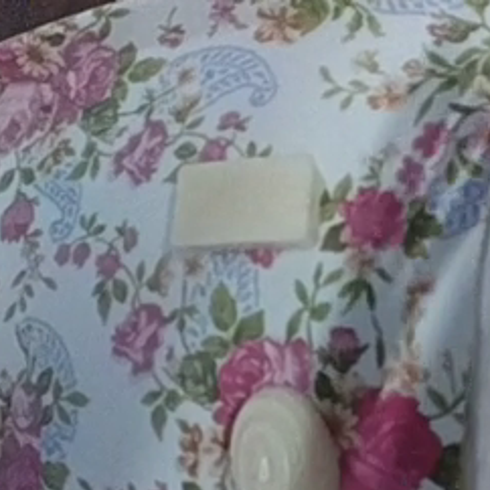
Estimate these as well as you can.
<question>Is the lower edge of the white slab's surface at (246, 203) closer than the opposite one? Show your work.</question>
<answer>Normal (right, down, forward): (-0.38, -0.17, -0.91)
Result: Yes</answer>
